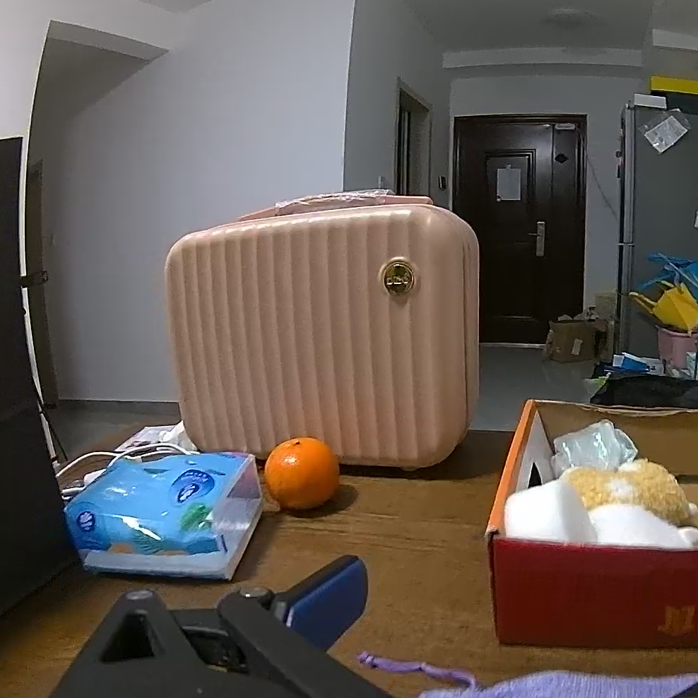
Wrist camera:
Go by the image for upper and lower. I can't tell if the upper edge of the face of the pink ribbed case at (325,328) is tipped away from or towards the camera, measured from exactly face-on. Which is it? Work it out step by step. Normal (right, down, forward): x=-0.37, y=0.20, z=-0.91
Result: towards
